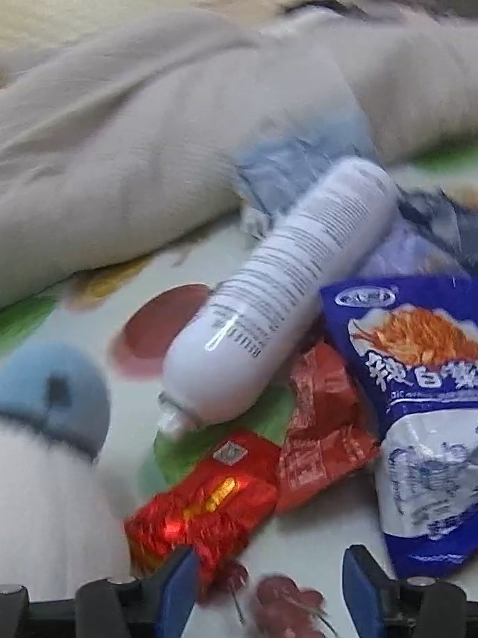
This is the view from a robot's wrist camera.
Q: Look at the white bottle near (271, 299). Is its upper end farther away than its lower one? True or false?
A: True
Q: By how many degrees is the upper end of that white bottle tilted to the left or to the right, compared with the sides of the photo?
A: 37 degrees right
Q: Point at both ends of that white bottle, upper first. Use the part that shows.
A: (377, 164) and (169, 438)
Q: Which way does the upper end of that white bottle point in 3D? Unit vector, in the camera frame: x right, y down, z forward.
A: (0.55, -0.73, 0.40)
